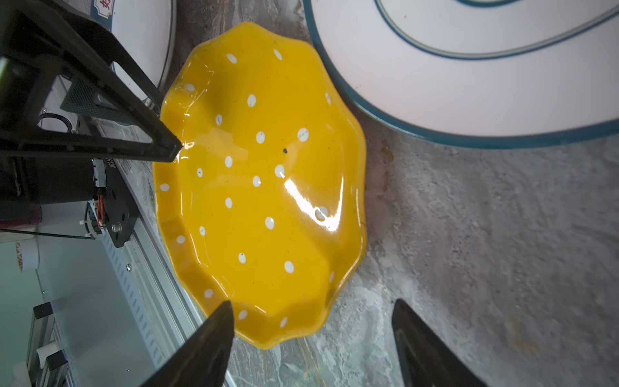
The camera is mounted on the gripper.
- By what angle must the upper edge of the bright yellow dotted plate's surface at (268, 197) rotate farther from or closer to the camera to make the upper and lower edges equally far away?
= Turn it 9 degrees farther from the camera
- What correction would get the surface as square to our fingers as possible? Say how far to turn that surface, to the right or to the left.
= Turn it 32 degrees right
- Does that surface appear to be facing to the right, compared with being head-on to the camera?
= No
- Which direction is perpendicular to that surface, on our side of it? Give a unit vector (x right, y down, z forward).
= (-0.51, 0.11, -0.85)
